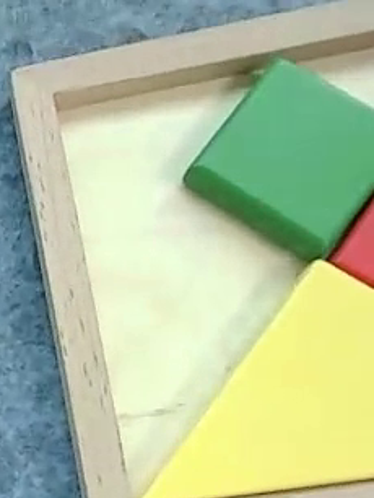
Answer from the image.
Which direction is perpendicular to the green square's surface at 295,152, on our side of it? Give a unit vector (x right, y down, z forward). x=0.25, y=-0.35, z=-0.90
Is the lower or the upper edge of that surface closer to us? The lower edge
